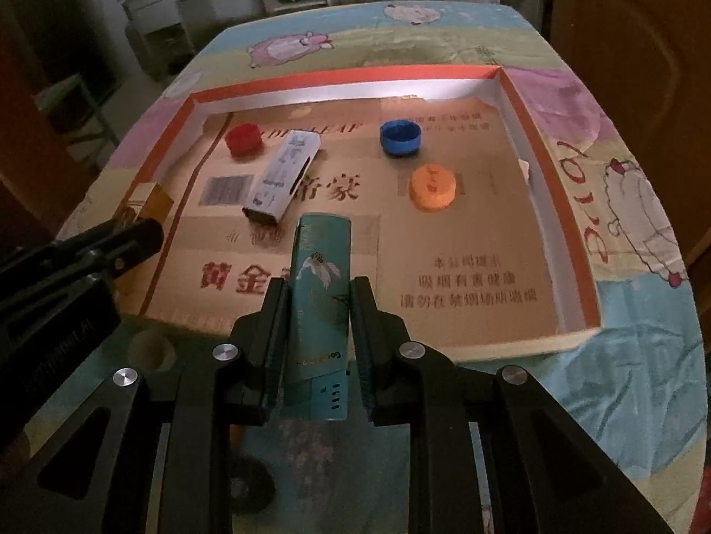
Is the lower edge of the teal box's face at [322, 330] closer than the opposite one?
yes
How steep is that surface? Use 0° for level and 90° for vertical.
16°
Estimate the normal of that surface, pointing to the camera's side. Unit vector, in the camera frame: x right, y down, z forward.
(0.17, -0.41, -0.90)
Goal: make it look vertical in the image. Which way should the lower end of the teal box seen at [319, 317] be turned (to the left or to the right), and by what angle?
turn it to the right by 2°
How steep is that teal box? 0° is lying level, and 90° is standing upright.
5°
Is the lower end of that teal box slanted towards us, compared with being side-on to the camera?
yes
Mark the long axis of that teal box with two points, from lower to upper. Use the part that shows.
[314, 420] and [323, 213]
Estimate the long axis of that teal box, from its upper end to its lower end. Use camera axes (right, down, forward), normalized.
(0.01, 0.91, -0.42)
